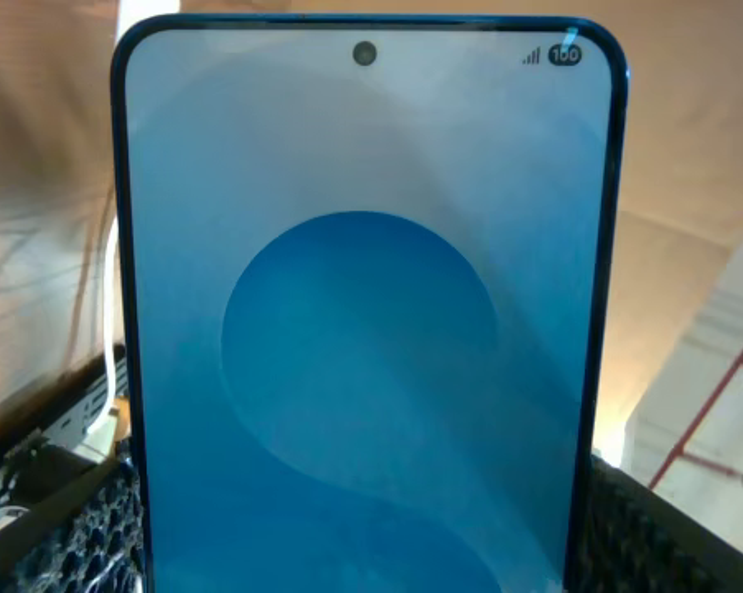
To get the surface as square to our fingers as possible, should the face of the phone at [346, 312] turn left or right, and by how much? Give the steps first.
Normal (right, down, forward): [0.00, 0.19, -0.98]
Fingers: [-0.01, -0.44, 0.90]
Result: turn it 1 degree right
